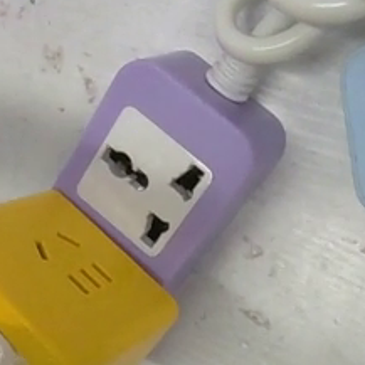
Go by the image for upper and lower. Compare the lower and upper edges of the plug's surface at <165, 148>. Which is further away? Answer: The lower edge.
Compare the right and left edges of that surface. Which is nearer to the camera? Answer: The right edge.
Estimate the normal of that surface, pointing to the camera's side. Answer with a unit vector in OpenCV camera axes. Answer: x=-0.35, y=0.18, z=-0.92
